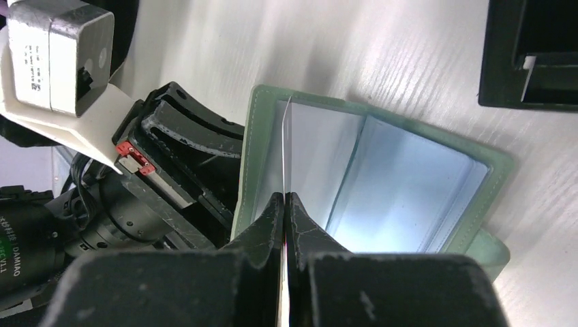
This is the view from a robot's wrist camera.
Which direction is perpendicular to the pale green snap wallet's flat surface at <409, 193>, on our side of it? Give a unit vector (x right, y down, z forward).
(-0.57, 0.13, -0.81)
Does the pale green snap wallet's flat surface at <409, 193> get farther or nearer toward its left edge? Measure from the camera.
Farther
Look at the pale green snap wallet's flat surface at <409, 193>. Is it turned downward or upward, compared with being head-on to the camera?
Down
